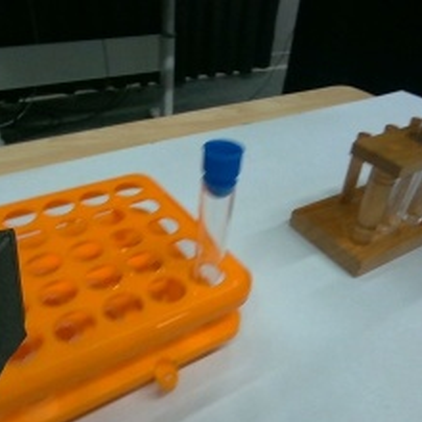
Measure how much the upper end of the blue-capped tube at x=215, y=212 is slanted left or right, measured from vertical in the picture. right by 8°
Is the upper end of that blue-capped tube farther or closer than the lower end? closer
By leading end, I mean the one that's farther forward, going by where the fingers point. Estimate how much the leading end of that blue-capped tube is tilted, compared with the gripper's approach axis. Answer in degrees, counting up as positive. -67
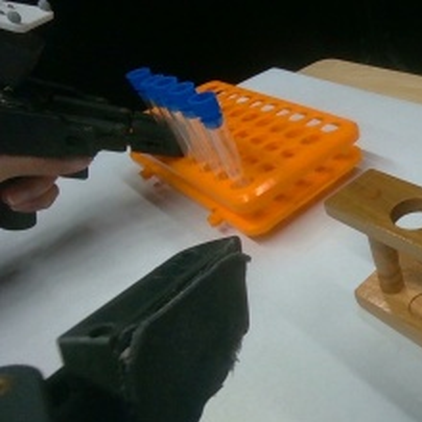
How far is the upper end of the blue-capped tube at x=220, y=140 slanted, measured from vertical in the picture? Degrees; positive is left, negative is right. 23
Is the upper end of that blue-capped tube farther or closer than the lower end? closer
